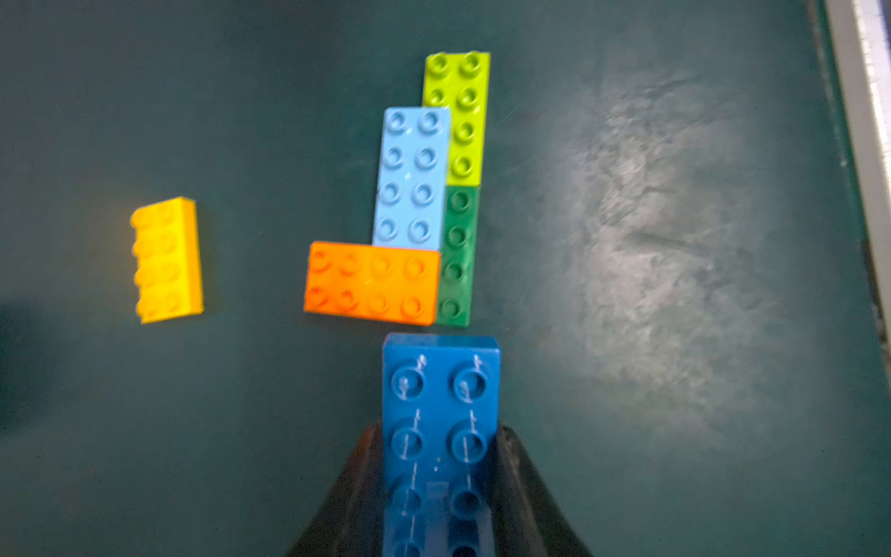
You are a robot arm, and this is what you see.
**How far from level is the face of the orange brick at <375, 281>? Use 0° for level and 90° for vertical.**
2°.

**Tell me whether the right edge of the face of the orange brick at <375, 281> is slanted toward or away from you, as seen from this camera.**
Toward.

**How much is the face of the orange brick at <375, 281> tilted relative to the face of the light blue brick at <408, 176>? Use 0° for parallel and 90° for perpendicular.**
3°.

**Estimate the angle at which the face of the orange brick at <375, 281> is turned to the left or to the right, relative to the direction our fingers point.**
Left by 10°.

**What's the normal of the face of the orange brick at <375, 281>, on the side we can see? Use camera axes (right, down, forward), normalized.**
[-0.15, -0.01, -0.99]

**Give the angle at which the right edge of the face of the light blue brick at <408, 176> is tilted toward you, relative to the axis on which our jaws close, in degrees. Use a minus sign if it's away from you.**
11

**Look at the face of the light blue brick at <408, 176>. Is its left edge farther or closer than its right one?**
Farther.

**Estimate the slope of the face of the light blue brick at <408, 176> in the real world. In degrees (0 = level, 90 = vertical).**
3°.

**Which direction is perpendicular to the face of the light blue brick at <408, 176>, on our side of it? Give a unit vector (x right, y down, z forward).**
[-0.19, -0.06, -0.98]

